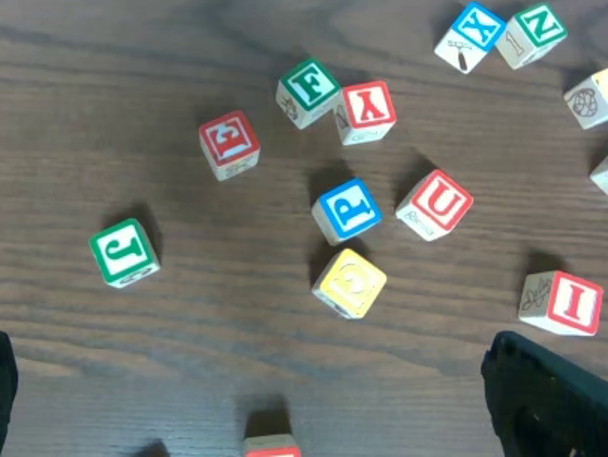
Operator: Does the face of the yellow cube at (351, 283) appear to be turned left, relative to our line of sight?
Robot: no
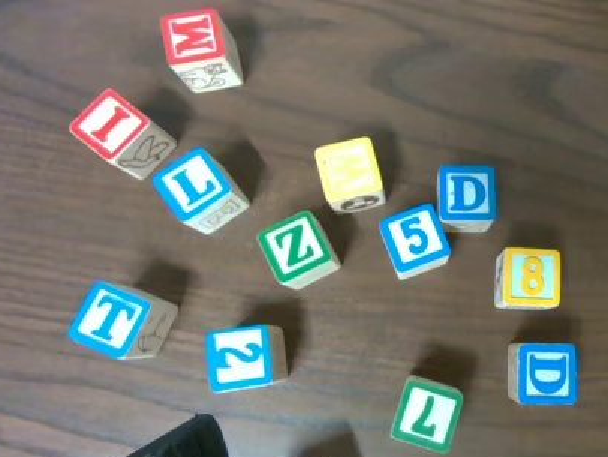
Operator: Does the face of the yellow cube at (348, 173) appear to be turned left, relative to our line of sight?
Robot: yes
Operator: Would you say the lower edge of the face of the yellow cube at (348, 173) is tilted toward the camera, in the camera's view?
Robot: yes
